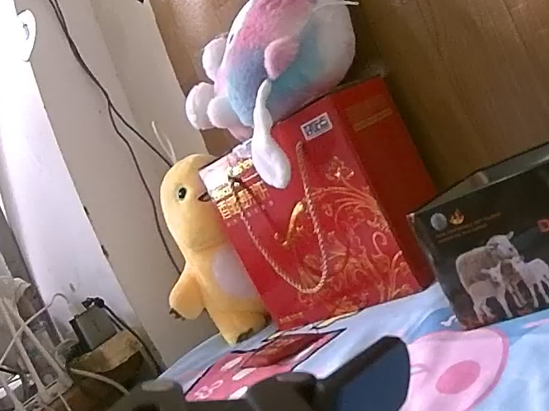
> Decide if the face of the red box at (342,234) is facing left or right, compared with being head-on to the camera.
Left.
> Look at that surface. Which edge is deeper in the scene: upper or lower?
The lower edge.
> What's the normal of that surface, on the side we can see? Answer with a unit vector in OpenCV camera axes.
x=-0.60, y=0.34, z=-0.73
